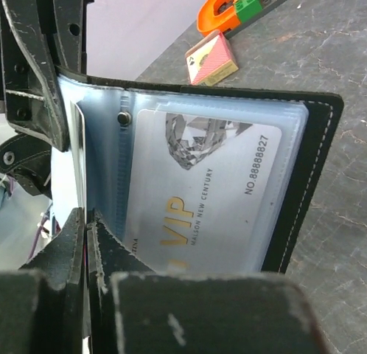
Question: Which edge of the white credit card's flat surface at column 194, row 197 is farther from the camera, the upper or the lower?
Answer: Lower.

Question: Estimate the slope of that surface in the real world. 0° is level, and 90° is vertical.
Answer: 63°.

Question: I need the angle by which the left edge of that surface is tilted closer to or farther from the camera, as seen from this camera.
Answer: Farther by 5°.

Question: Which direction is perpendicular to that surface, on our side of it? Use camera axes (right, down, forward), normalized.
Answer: x=-0.11, y=0.35, z=-0.93

